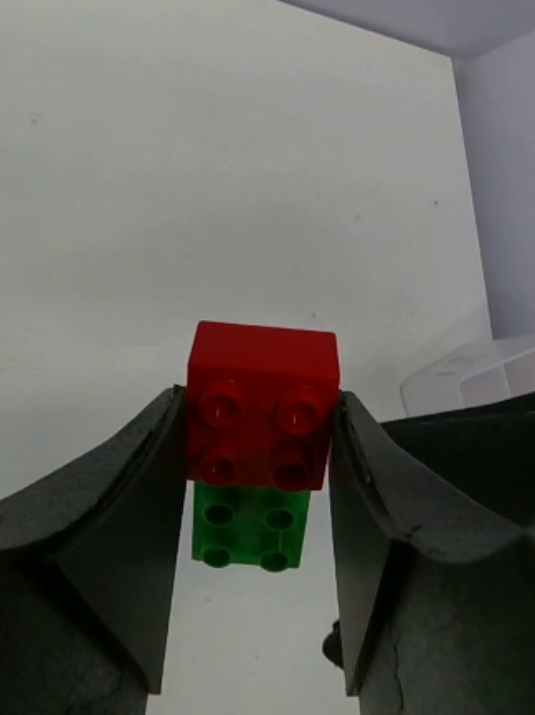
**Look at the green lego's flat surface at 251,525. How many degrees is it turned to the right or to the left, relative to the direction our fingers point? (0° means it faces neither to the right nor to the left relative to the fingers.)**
0 degrees.

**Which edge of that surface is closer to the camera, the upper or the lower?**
Upper.

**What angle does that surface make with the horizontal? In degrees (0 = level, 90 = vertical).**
56 degrees.

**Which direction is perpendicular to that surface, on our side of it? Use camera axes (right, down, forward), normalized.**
x=-0.03, y=0.60, z=-0.80

